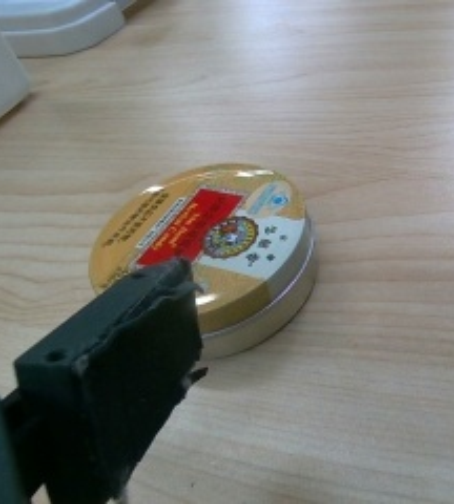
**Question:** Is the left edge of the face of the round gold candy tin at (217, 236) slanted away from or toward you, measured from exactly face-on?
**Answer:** away from me

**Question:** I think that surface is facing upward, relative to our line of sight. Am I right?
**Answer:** yep

